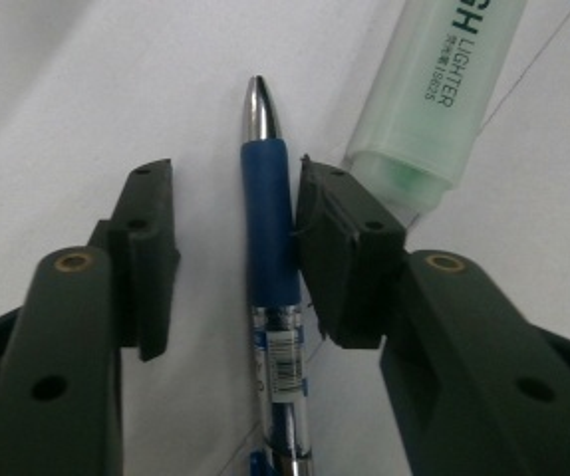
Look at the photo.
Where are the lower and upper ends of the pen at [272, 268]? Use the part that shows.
[287, 475] and [257, 76]

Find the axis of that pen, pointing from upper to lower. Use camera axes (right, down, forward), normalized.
x=0.08, y=1.00, z=-0.02

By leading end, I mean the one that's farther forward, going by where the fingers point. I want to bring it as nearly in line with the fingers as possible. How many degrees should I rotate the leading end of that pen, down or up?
turn it down by 70 degrees

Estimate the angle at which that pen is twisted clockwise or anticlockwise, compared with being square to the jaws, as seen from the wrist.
anticlockwise by 4 degrees

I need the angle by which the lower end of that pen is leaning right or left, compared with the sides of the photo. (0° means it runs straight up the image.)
right by 4 degrees

